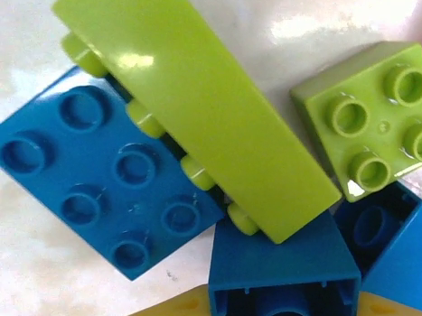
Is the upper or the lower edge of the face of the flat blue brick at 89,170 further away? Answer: the lower edge
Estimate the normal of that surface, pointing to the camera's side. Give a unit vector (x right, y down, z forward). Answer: x=-0.05, y=0.31, z=-0.95
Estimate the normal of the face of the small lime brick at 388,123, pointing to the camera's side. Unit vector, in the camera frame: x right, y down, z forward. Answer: x=-0.03, y=0.25, z=-0.97
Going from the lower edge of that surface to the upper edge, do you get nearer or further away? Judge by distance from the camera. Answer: nearer
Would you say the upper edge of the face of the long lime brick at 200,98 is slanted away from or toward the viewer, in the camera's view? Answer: toward the viewer
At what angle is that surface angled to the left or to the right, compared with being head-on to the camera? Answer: 4° to the left
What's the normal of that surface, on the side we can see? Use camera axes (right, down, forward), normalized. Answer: x=-0.04, y=0.33, z=-0.94
